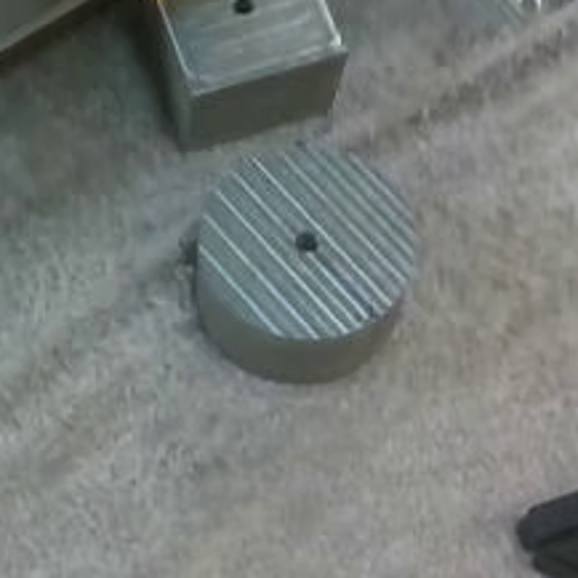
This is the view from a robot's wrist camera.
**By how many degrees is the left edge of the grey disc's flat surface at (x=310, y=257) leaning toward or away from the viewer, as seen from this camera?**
Toward by 5°

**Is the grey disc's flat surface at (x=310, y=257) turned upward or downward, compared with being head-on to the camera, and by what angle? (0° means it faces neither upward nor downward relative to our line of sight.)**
Up by 24°

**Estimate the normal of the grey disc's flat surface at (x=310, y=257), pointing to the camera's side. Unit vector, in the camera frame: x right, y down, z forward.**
[0.07, -0.38, -0.92]

